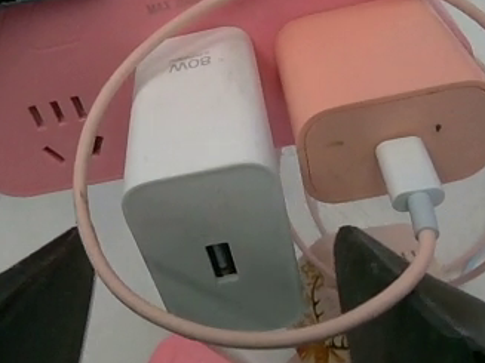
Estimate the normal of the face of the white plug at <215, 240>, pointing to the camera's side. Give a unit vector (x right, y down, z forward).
(0.06, 0.62, -0.78)

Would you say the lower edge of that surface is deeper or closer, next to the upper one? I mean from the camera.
Deeper

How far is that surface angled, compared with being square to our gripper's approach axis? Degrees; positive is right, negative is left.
2

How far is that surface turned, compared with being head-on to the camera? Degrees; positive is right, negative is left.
2

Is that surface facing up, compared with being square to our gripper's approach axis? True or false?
True

